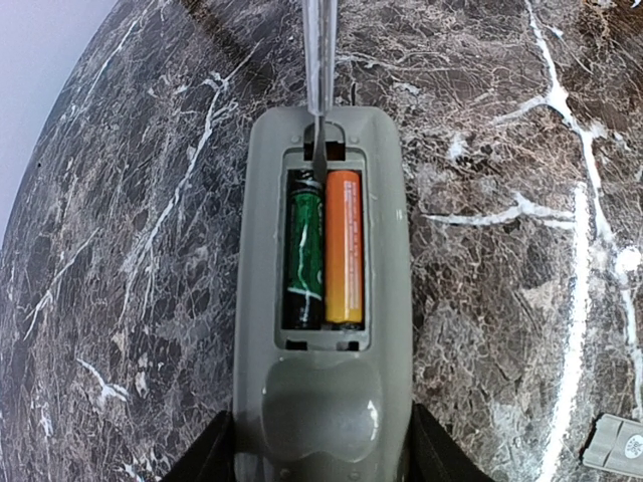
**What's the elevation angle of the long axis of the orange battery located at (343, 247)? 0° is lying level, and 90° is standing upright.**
1 degree

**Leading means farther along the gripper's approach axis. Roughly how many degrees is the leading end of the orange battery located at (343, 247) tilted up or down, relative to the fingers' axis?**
Up by 51 degrees

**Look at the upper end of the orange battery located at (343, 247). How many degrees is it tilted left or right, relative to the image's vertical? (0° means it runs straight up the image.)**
0 degrees

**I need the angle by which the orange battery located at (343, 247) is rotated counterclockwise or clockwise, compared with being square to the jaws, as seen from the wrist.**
Clockwise by 2 degrees

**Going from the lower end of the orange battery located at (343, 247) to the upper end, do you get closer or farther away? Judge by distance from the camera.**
Farther away

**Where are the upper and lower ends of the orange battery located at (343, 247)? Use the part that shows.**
(342, 171) and (343, 323)

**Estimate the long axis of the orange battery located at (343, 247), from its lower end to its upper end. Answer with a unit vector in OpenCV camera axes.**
[0.01, -0.96, 0.27]

